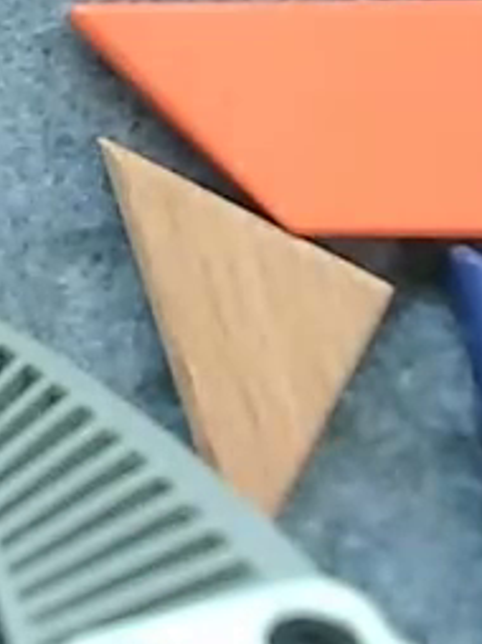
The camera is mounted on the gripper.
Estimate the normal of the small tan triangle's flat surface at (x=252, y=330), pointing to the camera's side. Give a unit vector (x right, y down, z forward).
(0.14, 0.08, -0.99)
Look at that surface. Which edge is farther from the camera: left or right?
Right.
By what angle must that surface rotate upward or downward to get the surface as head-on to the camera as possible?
Turn it up by 5°.
